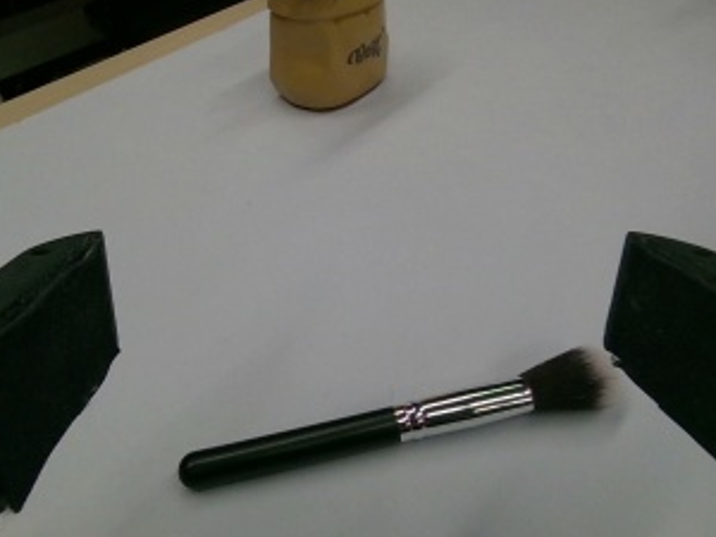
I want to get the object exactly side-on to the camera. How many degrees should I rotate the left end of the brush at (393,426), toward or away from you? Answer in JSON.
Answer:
{"turn": "away", "degrees": 8}
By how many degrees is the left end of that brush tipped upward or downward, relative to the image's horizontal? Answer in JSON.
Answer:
{"direction": "down", "degrees": 13}
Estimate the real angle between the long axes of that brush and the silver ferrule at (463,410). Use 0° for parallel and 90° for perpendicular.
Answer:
1 deg
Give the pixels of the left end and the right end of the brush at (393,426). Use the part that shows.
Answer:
(179,476) and (613,372)
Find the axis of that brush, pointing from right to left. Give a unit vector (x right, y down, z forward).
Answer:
(-0.97, 0.21, -0.12)
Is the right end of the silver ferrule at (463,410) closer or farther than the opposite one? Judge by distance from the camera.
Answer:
farther
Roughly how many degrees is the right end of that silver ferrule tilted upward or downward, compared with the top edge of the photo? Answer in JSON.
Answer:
{"direction": "up", "degrees": 13}
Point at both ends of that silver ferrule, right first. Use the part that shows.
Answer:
(532,394) and (397,425)
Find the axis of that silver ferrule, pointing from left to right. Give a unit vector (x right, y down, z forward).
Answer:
(0.97, -0.21, 0.10)
